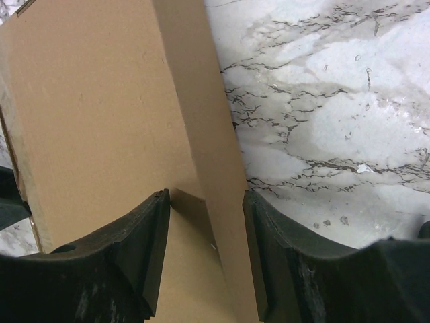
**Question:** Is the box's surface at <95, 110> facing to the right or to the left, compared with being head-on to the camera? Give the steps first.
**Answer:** Normal (right, down, forward): (-0.48, 0.16, -0.86)
Result: left

